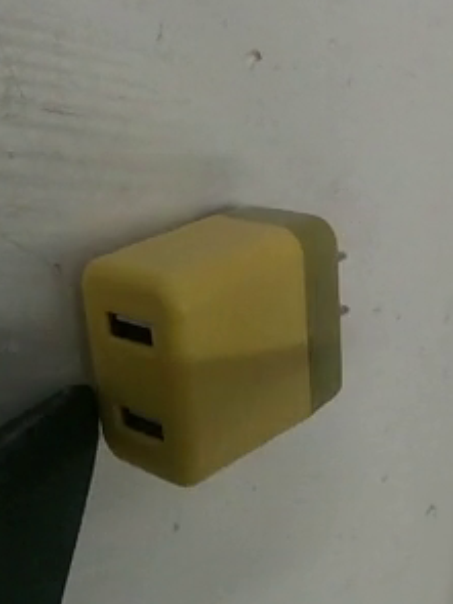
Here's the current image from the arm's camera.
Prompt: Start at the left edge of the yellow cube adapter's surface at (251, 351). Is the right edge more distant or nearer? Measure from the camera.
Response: more distant

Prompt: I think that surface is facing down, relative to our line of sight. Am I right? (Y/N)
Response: Y

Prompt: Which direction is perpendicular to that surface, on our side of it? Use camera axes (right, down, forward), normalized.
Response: [0.72, 0.16, -0.68]

